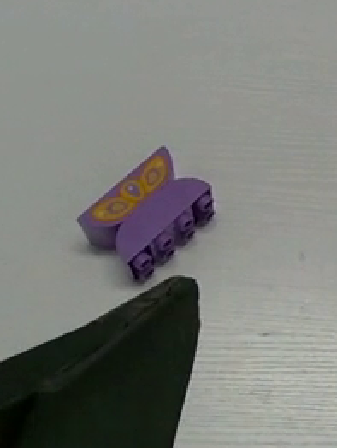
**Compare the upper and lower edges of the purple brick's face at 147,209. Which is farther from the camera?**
Upper

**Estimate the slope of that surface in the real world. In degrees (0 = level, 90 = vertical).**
1°

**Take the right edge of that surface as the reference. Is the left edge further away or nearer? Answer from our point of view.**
Further away

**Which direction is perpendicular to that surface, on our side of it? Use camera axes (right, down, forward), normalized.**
x=-0.10, y=-0.40, z=-0.91

